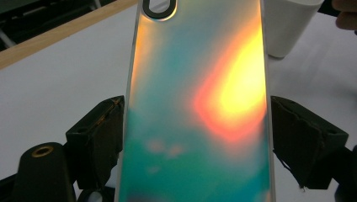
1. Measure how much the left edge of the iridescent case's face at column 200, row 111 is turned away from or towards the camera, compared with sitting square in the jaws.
5° away
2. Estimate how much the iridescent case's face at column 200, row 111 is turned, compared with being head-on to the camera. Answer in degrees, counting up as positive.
5
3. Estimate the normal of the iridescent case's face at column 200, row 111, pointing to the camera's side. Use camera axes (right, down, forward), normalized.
x=-0.08, y=-0.15, z=-0.98
